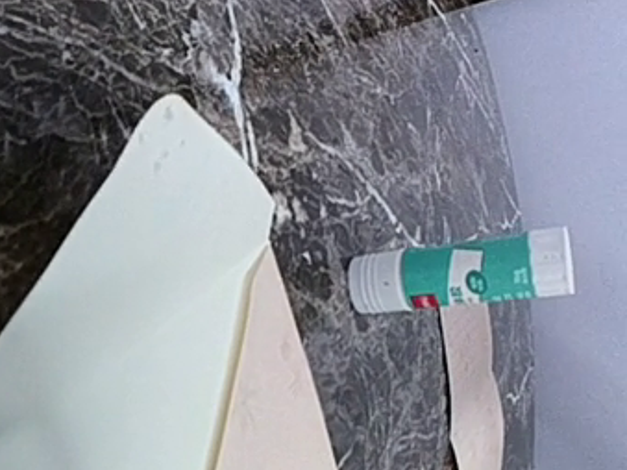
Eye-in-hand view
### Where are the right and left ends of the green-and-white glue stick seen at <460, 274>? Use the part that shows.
<571, 261> and <350, 287>

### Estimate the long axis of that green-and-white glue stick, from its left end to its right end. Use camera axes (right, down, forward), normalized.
[0.88, -0.16, -0.44]

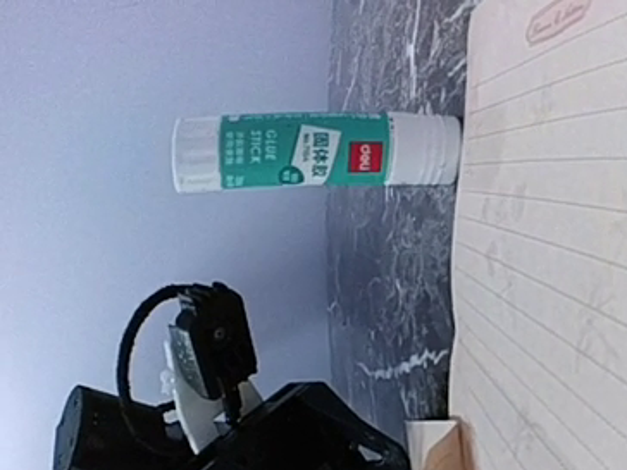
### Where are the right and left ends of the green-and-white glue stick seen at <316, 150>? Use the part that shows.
<459, 152> and <173, 158>

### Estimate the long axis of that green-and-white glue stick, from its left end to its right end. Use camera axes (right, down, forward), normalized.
[1.00, -0.02, 0.03]

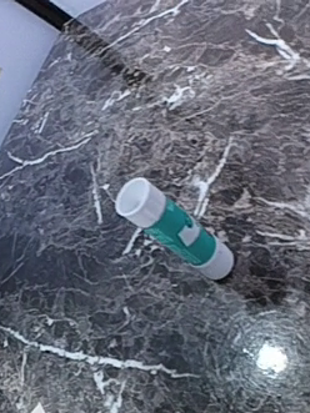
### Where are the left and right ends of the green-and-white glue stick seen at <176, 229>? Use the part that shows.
<122, 188> and <229, 273>

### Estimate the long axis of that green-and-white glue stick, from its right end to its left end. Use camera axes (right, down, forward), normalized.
[-0.64, -0.48, -0.60]

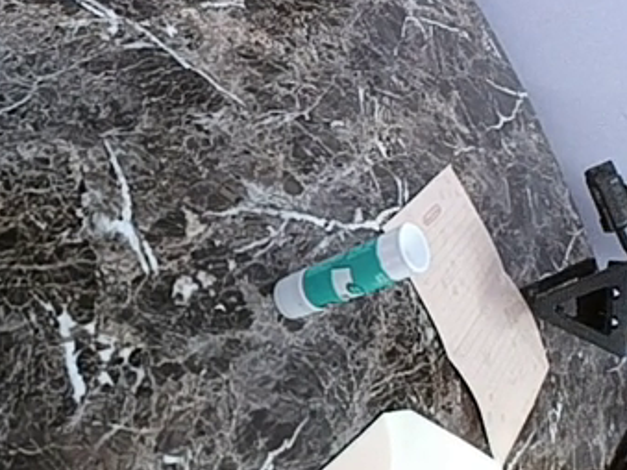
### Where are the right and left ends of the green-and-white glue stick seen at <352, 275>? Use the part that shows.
<428, 243> and <276, 306>

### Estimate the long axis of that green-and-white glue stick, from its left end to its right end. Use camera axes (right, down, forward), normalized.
[0.70, -0.34, -0.63]

